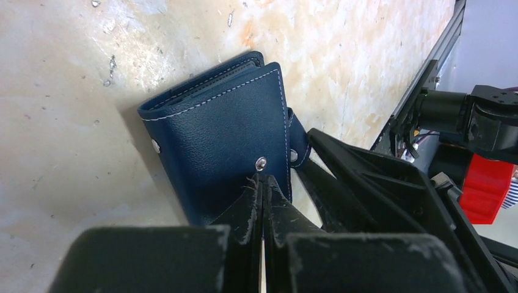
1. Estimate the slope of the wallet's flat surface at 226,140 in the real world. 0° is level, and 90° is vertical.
5°
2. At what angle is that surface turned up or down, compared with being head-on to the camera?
21° down
